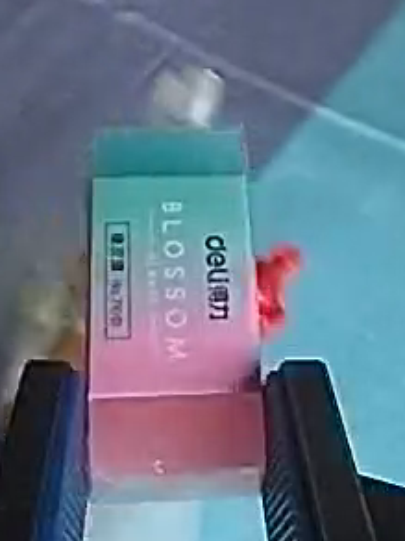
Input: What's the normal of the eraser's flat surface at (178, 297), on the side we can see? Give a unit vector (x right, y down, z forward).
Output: [-0.02, -0.50, -0.87]
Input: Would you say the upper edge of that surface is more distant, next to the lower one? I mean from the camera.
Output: yep
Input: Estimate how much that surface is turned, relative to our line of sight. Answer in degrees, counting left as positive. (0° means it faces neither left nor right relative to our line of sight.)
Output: 3
